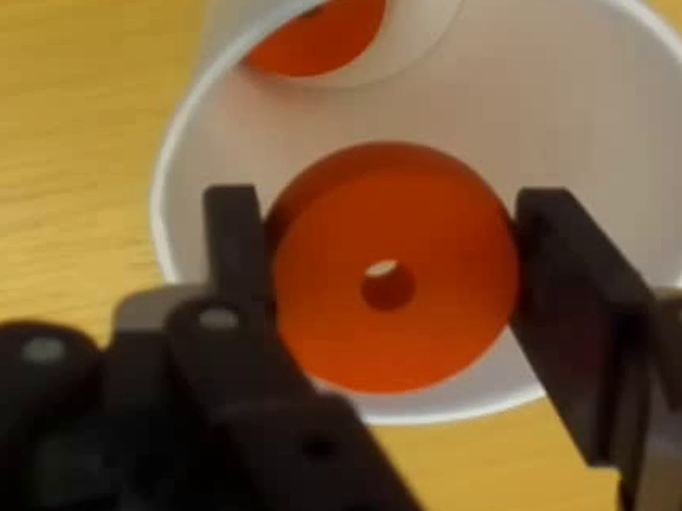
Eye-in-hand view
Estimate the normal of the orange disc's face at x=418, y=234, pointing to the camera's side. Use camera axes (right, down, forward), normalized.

x=0.16, y=0.38, z=-0.91

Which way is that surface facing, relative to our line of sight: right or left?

right

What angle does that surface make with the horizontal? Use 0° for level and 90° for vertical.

13°

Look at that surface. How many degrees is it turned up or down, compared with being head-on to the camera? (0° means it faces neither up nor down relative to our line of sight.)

down by 22°

